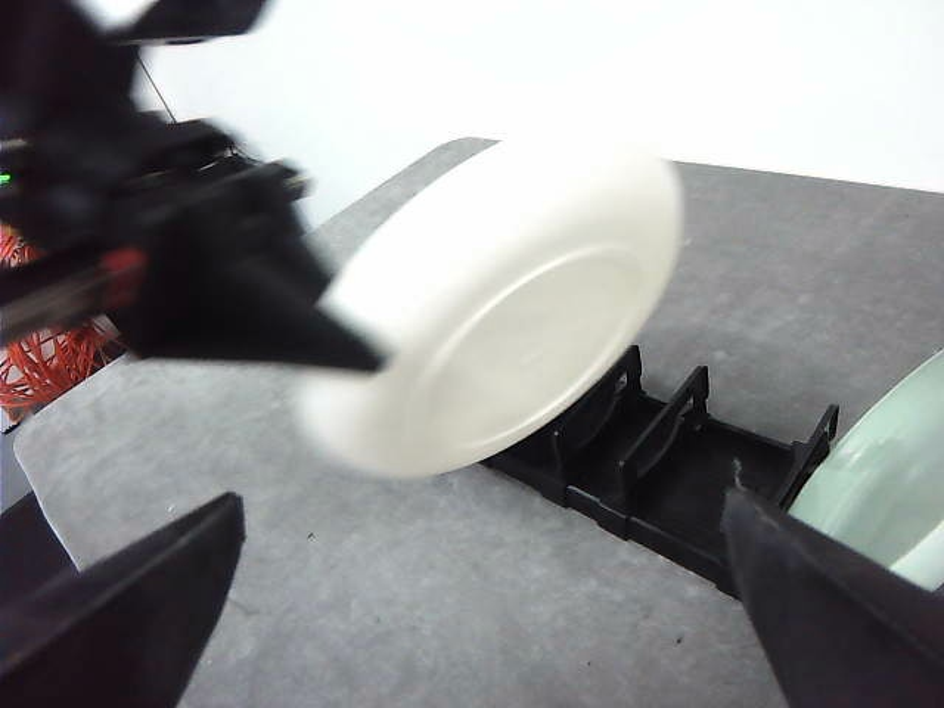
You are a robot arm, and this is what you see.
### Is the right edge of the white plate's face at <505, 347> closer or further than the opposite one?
further

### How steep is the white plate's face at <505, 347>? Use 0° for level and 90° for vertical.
73°

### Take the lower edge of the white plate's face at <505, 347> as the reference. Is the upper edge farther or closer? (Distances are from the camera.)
closer

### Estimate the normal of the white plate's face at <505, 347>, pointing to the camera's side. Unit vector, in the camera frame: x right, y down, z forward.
x=0.53, y=0.65, z=-0.55

